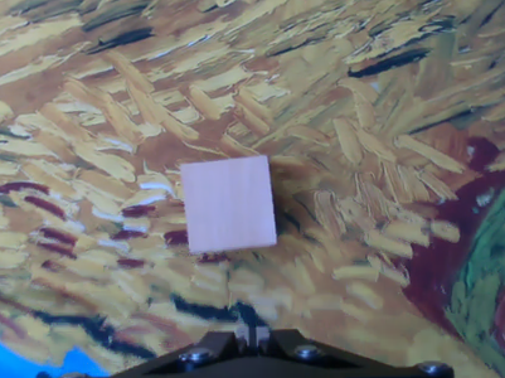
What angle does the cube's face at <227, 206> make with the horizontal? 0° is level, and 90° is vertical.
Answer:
1°.
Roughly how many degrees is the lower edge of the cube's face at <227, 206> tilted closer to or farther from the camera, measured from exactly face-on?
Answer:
4° farther from the camera.
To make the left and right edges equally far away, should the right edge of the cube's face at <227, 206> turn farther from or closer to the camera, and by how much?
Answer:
Turn it 2° farther from the camera.
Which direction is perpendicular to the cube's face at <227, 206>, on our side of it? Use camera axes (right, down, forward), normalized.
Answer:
(0.01, 0.04, -1.00)
